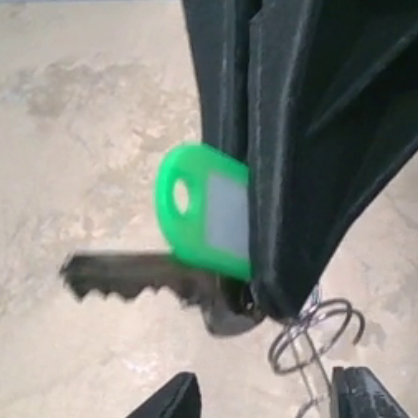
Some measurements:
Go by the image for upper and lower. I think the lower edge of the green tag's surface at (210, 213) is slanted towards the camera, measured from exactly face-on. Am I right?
Yes
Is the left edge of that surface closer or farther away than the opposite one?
Closer
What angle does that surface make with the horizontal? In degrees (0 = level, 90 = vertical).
70°
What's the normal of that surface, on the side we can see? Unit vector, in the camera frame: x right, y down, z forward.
(0.79, -0.11, -0.61)
